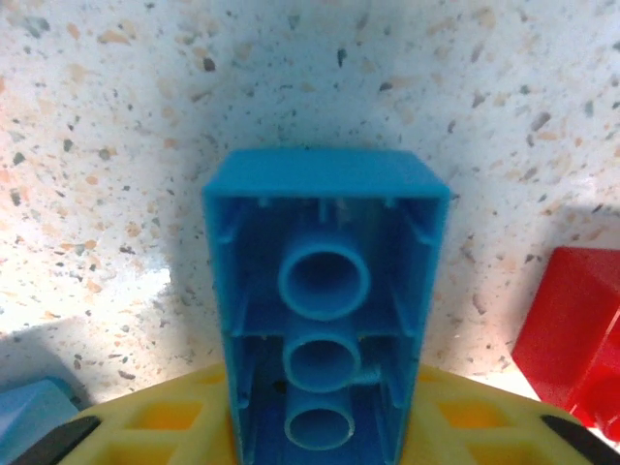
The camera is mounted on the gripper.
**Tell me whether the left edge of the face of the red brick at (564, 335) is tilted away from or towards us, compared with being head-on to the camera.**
away

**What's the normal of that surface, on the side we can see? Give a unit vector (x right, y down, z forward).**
x=-0.99, y=-0.04, z=-0.13

